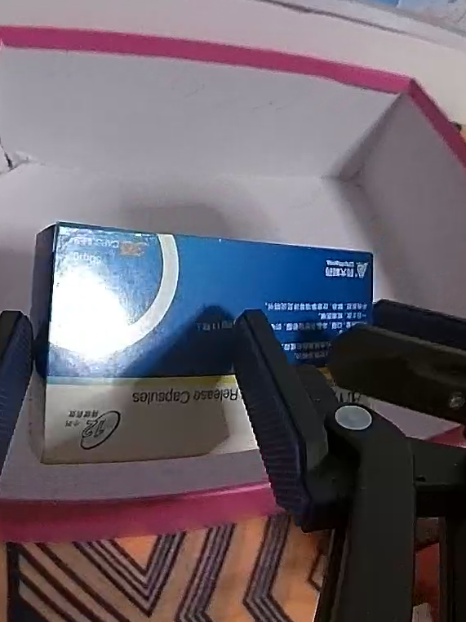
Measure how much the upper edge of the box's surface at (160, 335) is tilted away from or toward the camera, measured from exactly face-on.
1 degree away from the camera
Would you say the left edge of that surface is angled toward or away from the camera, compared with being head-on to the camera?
Toward the camera
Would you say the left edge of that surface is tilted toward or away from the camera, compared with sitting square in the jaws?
Toward the camera
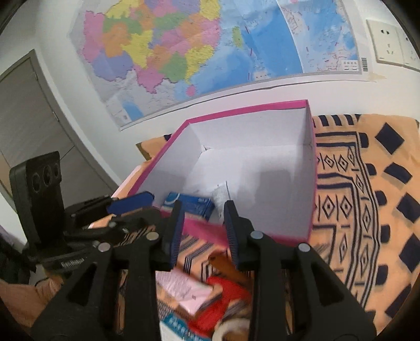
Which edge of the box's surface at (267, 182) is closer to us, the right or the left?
The right edge
